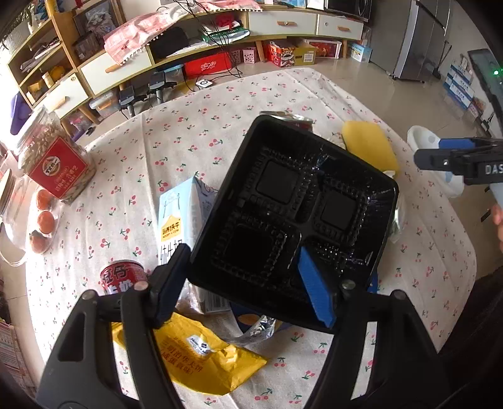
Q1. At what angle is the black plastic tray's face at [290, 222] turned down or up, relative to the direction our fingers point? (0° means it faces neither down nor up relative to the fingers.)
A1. up by 20 degrees

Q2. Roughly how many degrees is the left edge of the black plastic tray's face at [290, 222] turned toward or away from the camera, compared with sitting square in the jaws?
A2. away by 2 degrees

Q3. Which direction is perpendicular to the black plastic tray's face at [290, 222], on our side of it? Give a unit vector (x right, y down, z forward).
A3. x=0.01, y=-0.06, z=-1.00

